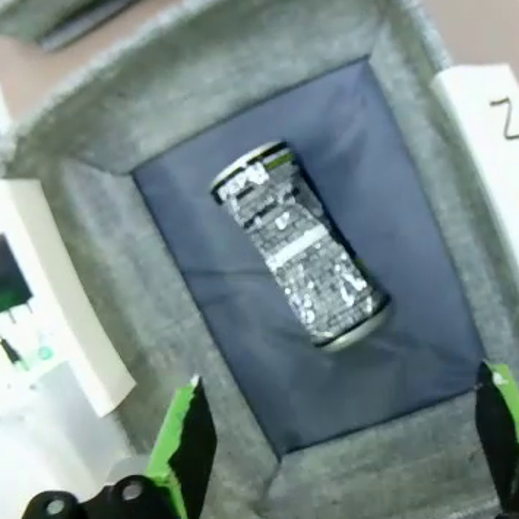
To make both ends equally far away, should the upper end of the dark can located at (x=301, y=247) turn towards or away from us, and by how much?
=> Turn it 2° away from us.
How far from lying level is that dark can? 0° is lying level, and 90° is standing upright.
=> 4°.
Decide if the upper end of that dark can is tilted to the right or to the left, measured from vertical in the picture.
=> Left.
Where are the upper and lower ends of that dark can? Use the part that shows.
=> (x=244, y=155) and (x=359, y=339)
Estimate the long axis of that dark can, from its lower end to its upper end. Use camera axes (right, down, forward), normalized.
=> (-0.53, -0.85, 0.00)
